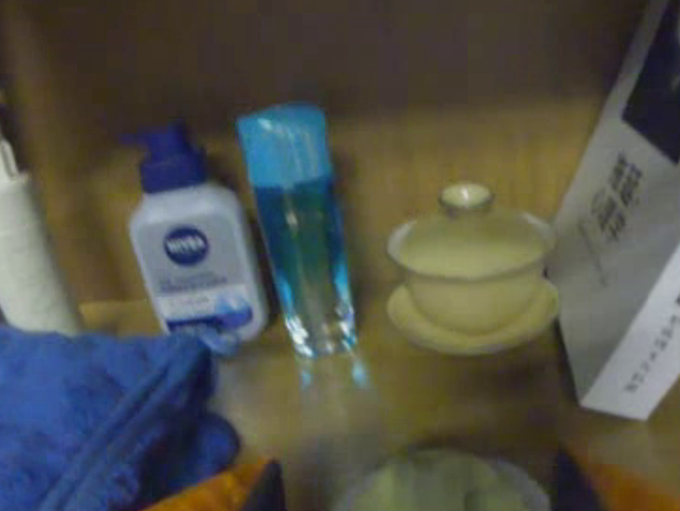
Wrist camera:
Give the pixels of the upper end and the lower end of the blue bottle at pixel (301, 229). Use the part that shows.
(279, 105) and (327, 353)

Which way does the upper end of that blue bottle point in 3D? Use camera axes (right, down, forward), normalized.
(-0.13, -0.88, -0.46)

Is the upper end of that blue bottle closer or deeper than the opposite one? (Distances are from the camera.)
Closer

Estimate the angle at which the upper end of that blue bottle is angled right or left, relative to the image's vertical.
Left by 11°

